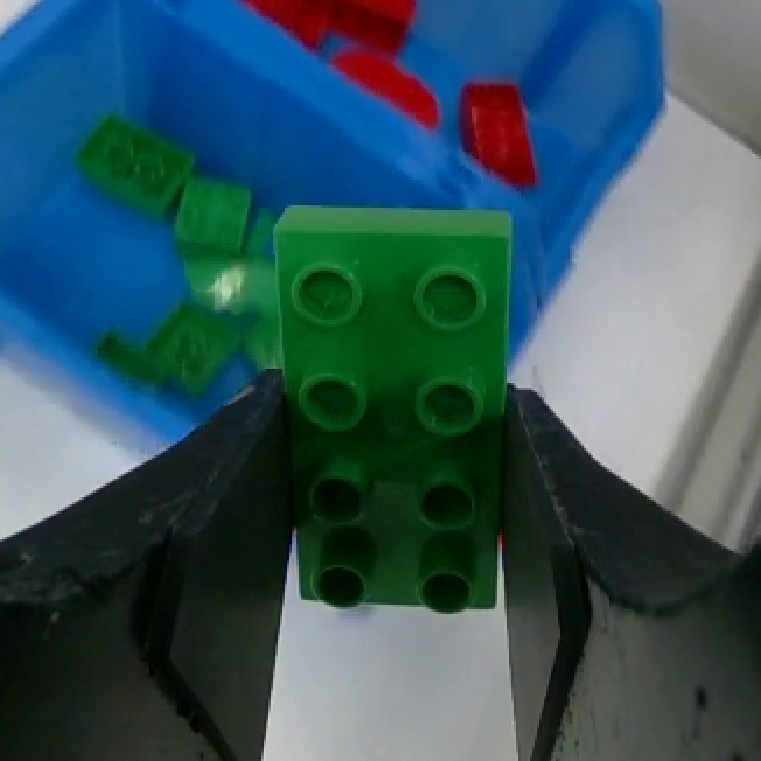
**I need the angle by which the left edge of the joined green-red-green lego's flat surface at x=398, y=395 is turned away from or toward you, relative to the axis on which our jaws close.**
away by 1 degree

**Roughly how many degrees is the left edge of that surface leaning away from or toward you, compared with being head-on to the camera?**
away by 4 degrees

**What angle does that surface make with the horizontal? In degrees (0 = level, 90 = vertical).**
50 degrees

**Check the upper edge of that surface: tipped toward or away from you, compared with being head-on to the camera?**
toward

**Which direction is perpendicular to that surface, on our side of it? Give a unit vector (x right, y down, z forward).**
(-0.08, 0.50, -0.86)

